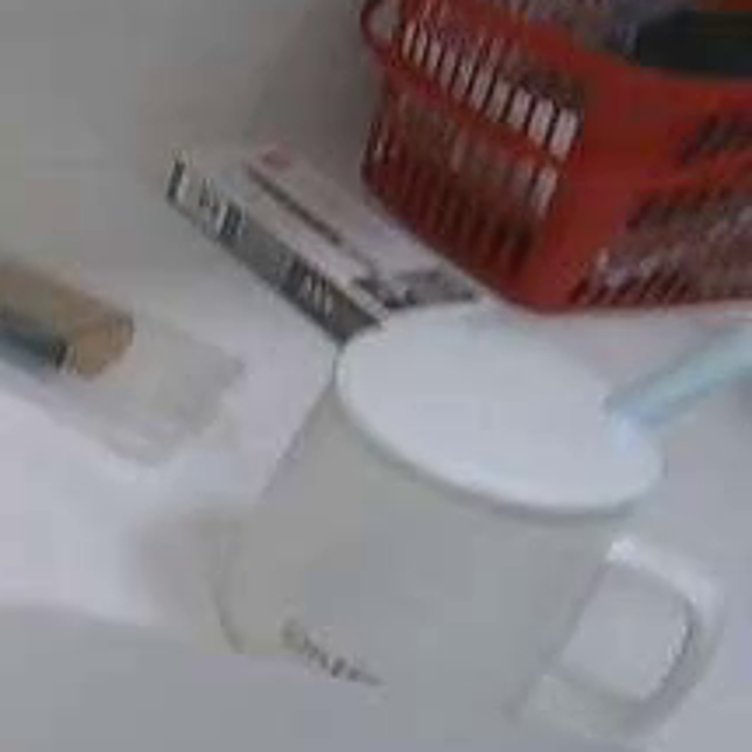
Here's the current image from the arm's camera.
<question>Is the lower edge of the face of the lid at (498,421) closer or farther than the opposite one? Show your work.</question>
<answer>Normal (right, down, forward): [0.31, -0.81, -0.50]
Result: Closer.</answer>
